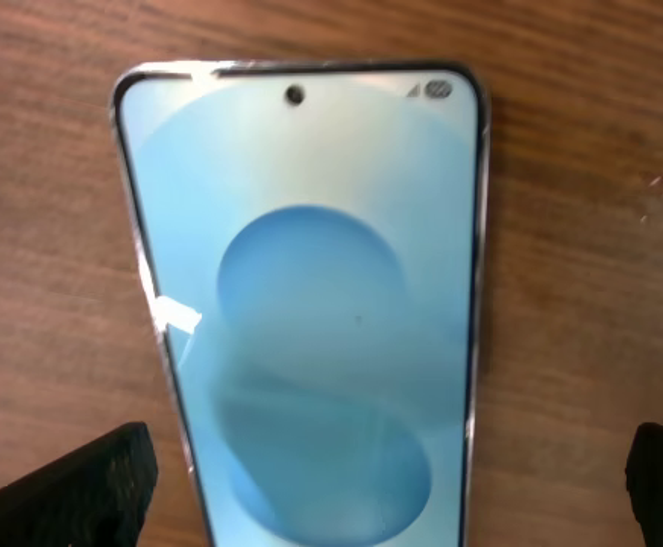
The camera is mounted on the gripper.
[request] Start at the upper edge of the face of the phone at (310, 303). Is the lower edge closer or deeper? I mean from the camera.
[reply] Deeper
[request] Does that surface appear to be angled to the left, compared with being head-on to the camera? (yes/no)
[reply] Yes
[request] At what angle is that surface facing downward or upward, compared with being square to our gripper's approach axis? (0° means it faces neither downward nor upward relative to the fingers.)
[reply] 4° up
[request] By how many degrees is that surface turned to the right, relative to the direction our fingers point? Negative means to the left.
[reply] -1
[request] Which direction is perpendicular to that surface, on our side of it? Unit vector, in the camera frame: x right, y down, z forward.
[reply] (-0.14, 0.37, -0.92)
